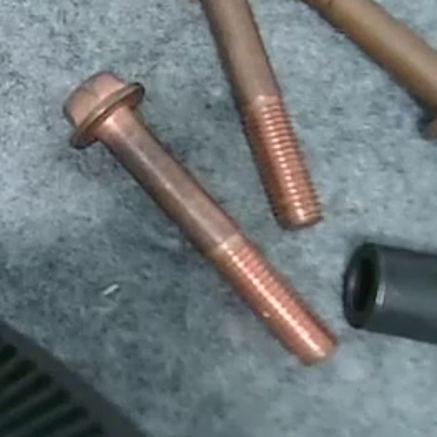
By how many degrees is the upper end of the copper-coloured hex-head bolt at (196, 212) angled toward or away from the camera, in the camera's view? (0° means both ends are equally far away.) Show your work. Ends: upper (82, 83); lower (324, 359)
Axis, lower to upper (right, down, forward): x=-0.64, y=-0.77, z=0.03
Result: 3° away from the camera
